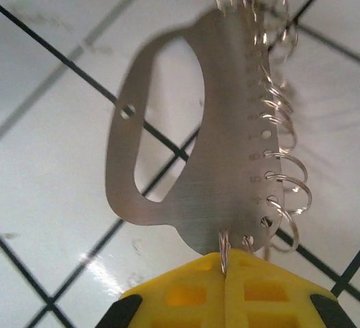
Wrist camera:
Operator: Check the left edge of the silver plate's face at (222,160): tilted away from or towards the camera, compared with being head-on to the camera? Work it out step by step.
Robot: Normal (right, down, forward): [-0.37, -0.25, -0.89]
Result: Away.
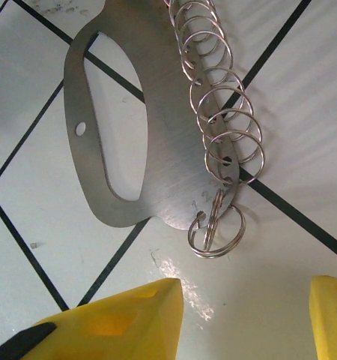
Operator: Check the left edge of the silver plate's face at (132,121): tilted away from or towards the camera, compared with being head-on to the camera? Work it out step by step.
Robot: Normal (right, down, forward): [-0.55, -0.20, -0.81]
Result: Away.
